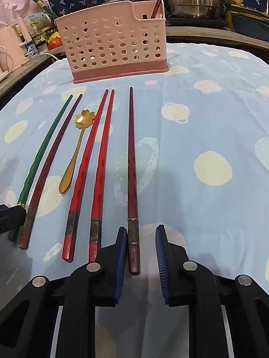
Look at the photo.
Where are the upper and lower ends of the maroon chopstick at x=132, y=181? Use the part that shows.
x=131, y=87 and x=134, y=275
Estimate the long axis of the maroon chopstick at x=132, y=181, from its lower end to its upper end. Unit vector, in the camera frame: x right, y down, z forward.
[-0.02, -0.82, 0.57]
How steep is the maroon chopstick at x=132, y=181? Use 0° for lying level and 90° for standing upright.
0 degrees
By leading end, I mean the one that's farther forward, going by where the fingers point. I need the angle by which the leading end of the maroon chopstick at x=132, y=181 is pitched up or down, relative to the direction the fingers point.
44 degrees up
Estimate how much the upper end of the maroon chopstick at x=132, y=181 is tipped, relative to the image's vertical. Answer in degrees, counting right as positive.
-1
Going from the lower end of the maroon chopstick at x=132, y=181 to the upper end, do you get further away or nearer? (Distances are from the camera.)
further away
